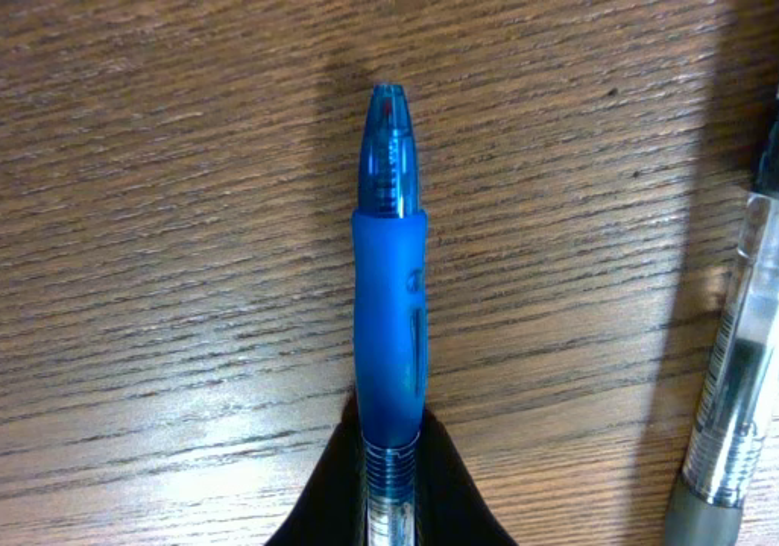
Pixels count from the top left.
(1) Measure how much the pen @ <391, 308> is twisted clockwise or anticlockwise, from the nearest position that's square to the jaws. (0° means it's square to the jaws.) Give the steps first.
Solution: Ends: upper <388, 85>; lower <393, 545>
Axis, lower to upper (right, down, forward): (-0.01, -0.95, -0.31)
Fingers: (0.02, -0.44, 0.90)
Result: 1 degree anticlockwise
